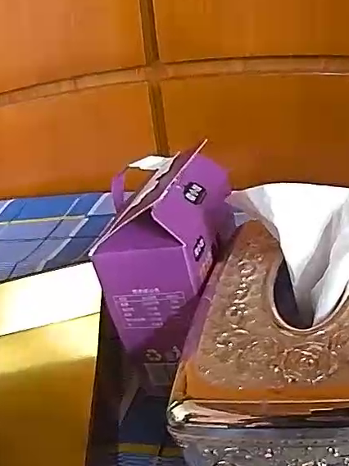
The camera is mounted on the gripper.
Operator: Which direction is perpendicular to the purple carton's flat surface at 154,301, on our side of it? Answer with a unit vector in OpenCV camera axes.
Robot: (-0.25, 0.48, -0.84)
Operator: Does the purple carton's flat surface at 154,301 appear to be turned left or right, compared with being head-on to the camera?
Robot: Left
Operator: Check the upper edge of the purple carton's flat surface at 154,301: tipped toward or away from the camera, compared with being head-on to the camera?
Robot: Toward the camera
